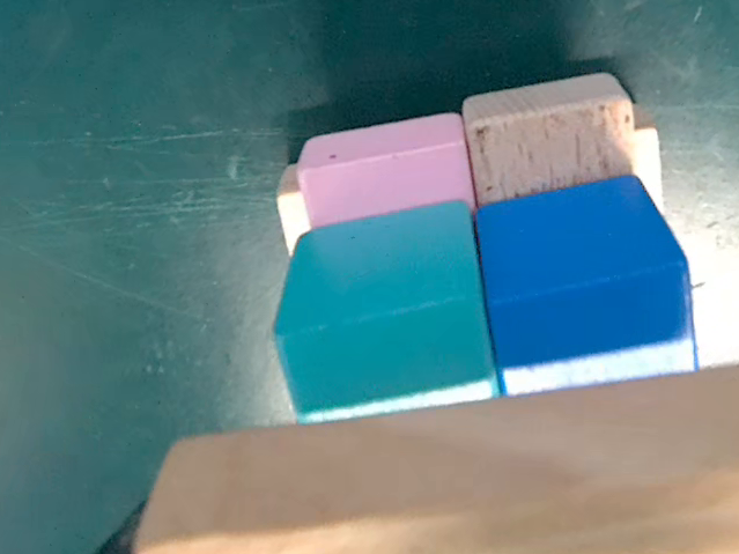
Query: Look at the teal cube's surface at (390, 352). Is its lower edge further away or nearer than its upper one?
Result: Further away.
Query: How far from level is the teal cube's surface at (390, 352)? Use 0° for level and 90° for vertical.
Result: 9 degrees.
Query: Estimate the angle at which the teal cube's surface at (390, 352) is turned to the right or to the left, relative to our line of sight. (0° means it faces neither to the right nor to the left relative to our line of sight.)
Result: 5 degrees left.
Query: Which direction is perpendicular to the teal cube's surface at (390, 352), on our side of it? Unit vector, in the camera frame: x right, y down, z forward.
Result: [-0.11, 0.38, -0.92]
